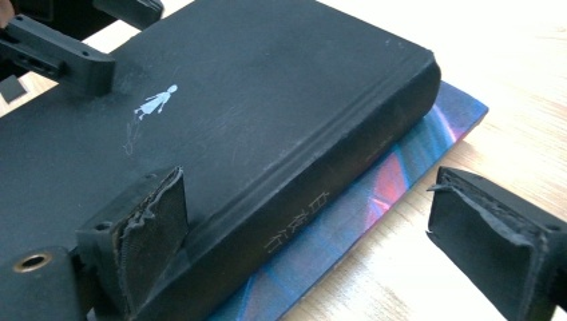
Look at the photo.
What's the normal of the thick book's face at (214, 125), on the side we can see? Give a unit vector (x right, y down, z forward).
[-0.15, -0.51, -0.85]
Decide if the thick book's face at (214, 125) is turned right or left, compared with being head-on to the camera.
left
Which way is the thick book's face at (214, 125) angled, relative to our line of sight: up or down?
up
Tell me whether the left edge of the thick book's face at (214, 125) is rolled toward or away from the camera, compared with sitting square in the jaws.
away
